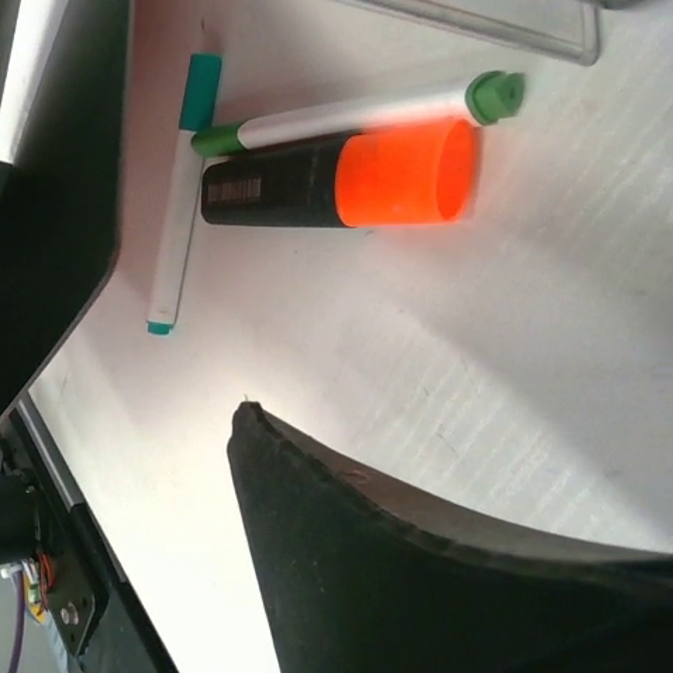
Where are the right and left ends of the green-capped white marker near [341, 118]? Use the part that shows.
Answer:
[524, 88] and [192, 143]
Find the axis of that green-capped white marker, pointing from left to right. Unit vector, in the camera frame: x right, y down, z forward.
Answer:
(0.73, 0.19, -0.66)
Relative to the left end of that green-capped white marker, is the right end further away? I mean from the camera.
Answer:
No.
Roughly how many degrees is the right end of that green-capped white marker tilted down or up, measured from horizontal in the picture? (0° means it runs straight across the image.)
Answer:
Up by 9°.
